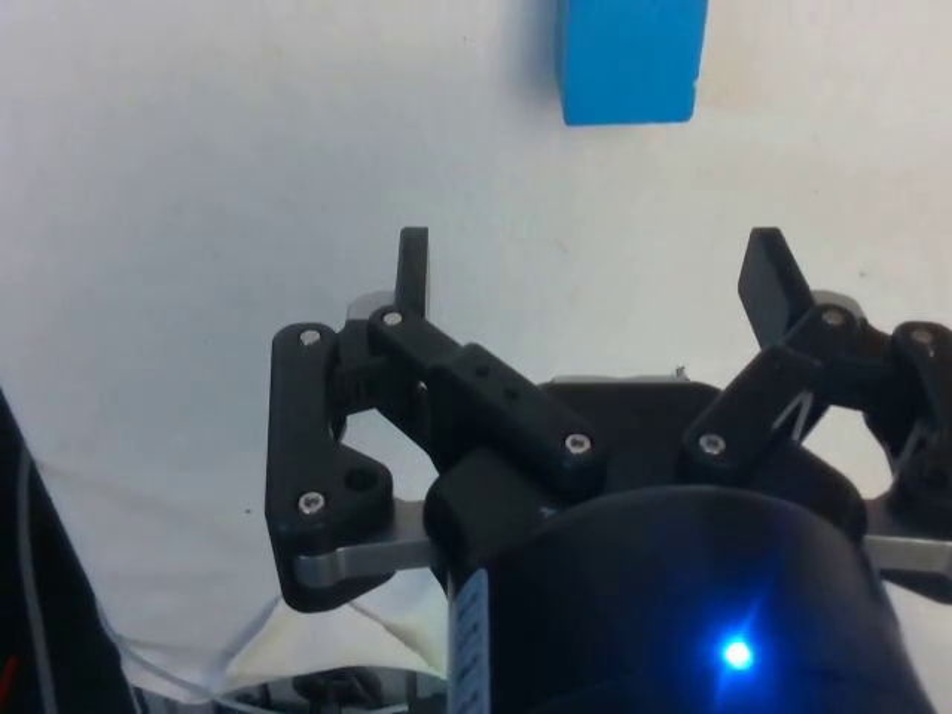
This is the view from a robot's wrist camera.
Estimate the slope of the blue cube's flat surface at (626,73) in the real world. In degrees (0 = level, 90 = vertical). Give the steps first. Normal (right, down, forward): (-0.06, 0.65, -0.76)
Up: (-0.02, 0.65, -0.76)
Result: 3°
